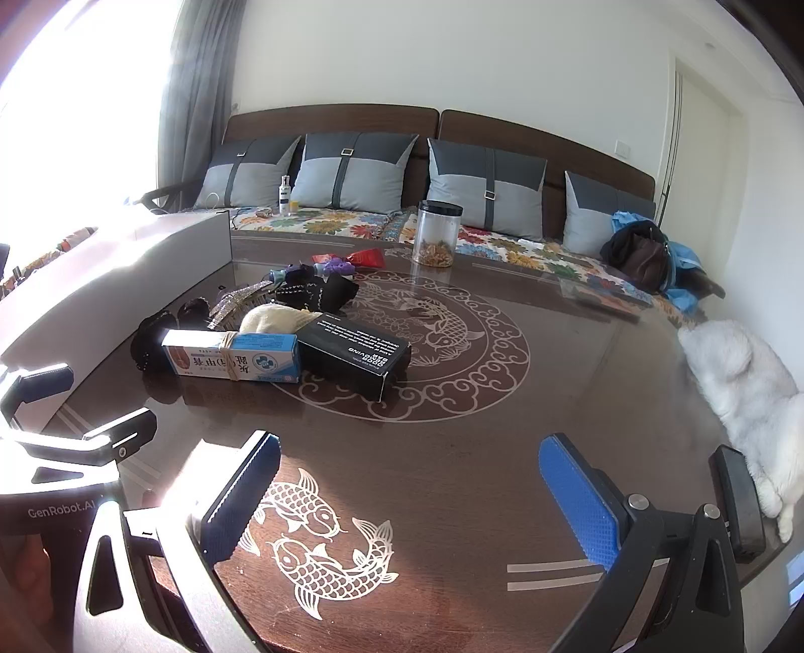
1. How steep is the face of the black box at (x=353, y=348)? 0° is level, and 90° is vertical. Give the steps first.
Normal (right, down, forward): x=0.12, y=-0.85, z=-0.52
Up: x=0.11, y=-0.85, z=-0.51
Result: 1 deg
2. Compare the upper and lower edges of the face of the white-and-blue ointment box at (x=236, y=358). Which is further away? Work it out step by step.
Normal (right, down, forward): x=0.06, y=0.60, z=-0.79
Result: lower
